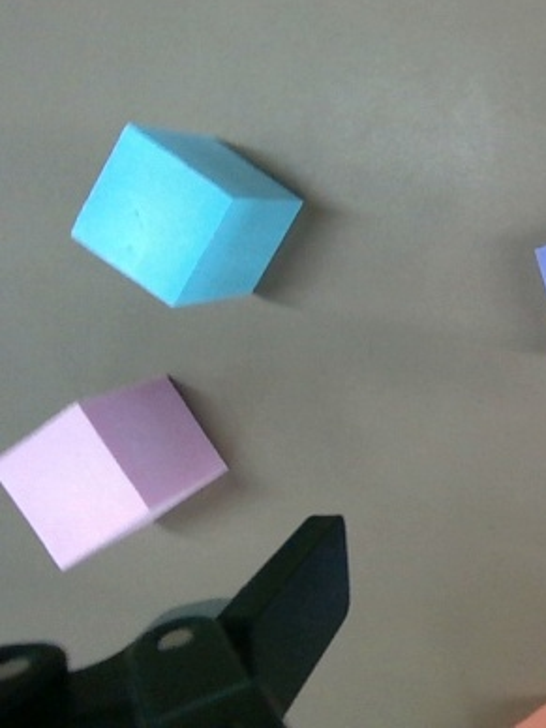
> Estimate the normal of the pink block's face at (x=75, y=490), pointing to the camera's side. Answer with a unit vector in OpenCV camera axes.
(-0.52, 0.20, -0.83)
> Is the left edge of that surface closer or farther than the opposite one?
Farther
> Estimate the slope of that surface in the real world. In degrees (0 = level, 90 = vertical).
0°
